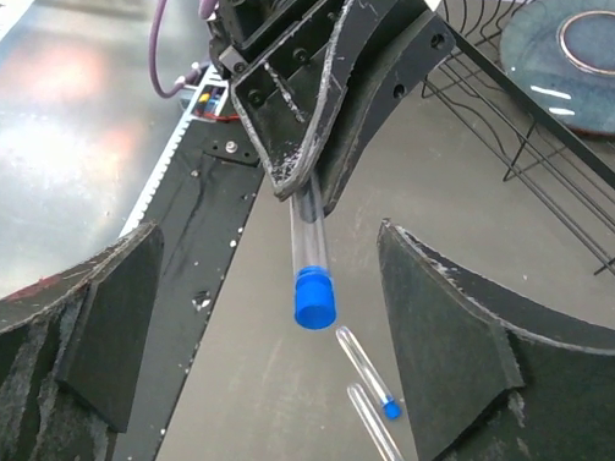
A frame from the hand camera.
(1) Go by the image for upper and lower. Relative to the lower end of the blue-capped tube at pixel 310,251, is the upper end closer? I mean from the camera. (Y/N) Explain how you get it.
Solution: Ends: upper 306,175; lower 314,329
Axis, lower to upper (right, down, forward): [-0.03, -0.64, 0.77]
Result: N
